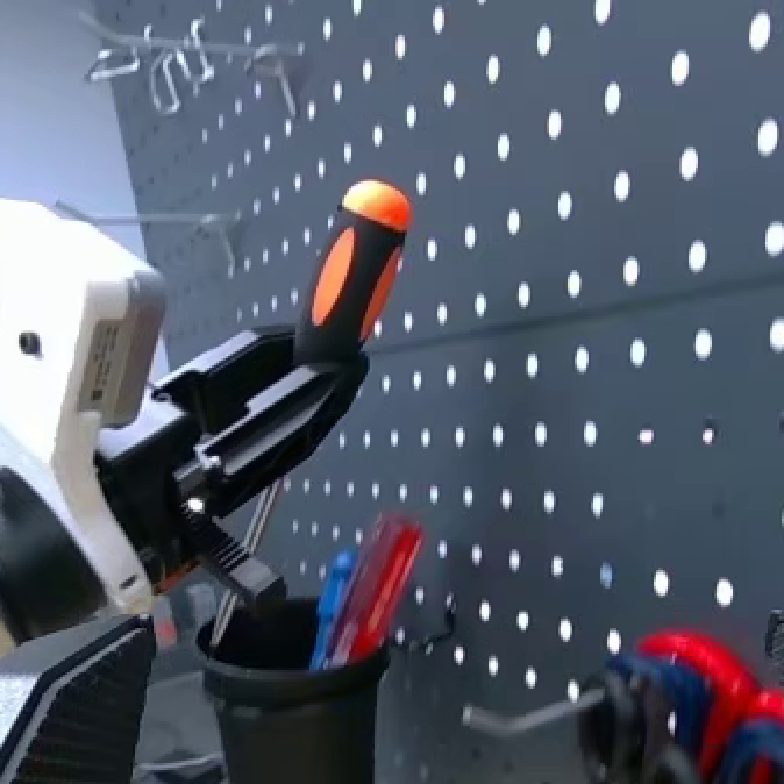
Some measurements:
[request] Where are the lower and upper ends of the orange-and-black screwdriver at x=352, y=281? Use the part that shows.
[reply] x=319, y=373 and x=387, y=184
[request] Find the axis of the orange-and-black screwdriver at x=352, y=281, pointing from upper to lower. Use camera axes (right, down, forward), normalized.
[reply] x=-0.35, y=0.86, z=0.37
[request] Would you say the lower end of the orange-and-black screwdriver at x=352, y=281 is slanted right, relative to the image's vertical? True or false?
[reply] false
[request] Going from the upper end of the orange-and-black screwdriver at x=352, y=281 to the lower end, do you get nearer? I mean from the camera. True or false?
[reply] false
